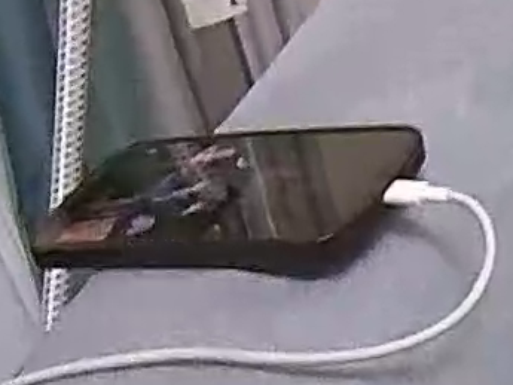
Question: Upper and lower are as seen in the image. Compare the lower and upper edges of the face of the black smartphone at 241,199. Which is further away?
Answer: The upper edge.

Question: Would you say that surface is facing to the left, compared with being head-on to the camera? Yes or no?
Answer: Yes.

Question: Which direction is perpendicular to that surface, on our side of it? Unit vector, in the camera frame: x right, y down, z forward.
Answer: [-0.32, -0.84, -0.44]

